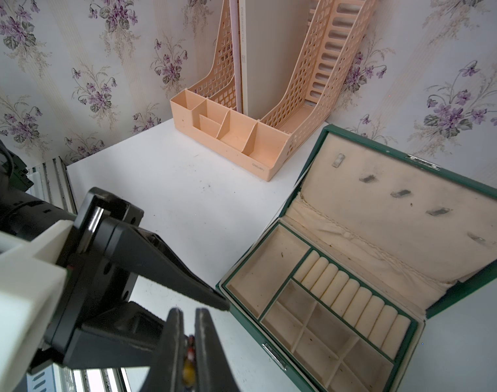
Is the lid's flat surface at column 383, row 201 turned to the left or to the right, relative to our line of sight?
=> to the left
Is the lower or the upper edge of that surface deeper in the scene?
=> the lower edge
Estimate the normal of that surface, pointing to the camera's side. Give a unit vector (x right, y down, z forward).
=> (-0.54, 0.34, -0.77)
